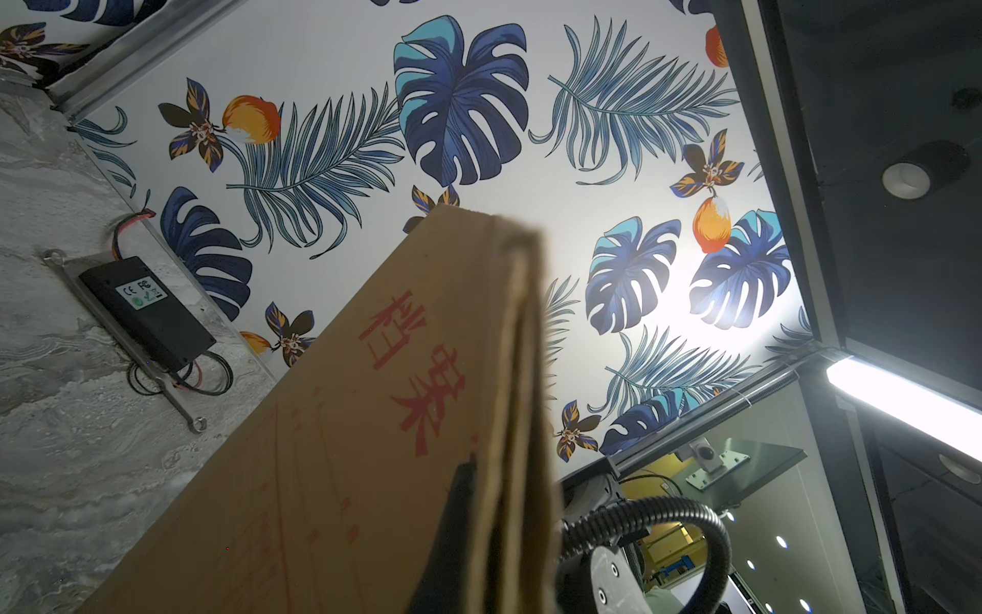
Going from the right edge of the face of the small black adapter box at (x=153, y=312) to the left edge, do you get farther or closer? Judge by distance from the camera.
closer
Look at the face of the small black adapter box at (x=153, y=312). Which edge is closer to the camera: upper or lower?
lower
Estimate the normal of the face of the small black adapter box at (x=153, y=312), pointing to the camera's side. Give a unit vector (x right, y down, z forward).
[0.85, -0.52, -0.07]
